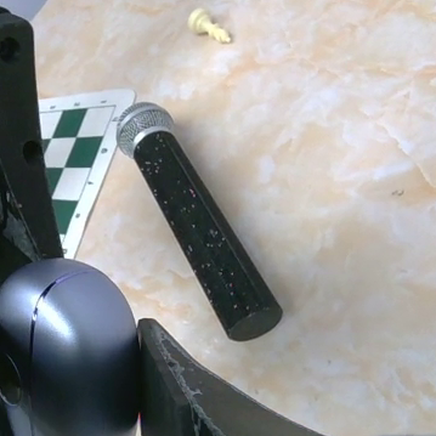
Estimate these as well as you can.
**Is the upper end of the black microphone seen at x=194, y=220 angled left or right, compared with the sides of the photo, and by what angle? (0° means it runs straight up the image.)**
30° left

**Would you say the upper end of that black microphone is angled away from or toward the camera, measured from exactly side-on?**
away

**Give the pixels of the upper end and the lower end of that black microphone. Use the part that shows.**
x=129, y=107 and x=261, y=334

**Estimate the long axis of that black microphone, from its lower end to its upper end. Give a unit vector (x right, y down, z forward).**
(-0.43, -0.71, 0.56)

